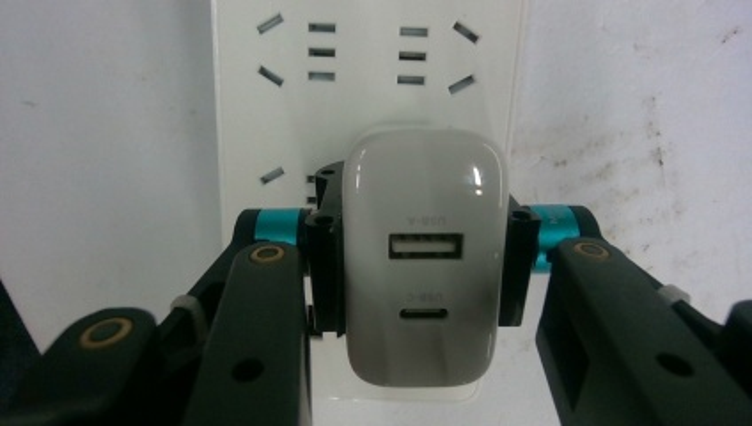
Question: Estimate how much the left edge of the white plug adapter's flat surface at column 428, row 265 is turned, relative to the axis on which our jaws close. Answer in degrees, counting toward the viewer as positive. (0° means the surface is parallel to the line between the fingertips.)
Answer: -2

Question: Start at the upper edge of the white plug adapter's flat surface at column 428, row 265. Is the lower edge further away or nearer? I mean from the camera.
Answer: Further away.

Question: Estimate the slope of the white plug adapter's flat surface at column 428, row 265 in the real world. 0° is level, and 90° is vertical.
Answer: 1 degree.

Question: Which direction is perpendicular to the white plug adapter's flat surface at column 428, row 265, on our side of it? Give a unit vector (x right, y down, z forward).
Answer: x=-0.03, y=0.24, z=-0.97

